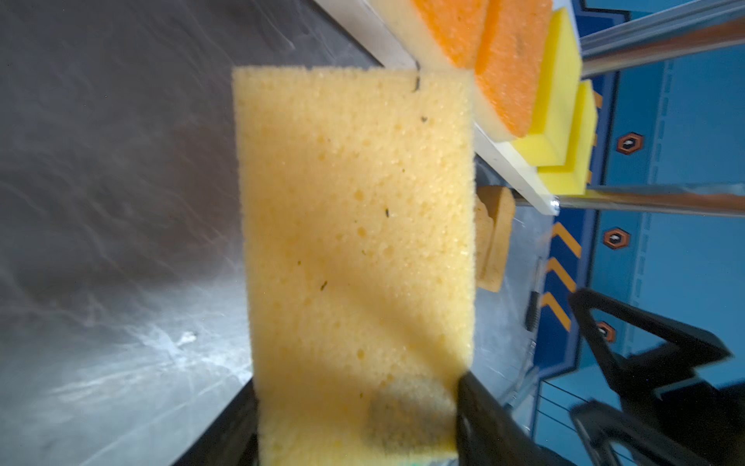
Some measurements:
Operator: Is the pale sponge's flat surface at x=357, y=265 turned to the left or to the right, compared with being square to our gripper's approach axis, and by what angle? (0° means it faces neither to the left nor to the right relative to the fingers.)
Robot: right by 5 deg
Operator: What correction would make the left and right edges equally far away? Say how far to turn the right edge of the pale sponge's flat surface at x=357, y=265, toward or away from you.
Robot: turn it toward me by 4 deg
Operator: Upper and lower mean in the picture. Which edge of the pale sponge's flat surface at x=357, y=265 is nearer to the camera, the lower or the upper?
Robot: upper
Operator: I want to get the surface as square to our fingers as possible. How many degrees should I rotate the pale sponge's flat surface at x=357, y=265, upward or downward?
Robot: turn it down by 22 deg
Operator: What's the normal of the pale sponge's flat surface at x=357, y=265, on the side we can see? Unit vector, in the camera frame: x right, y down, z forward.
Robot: x=0.13, y=0.09, z=-0.99
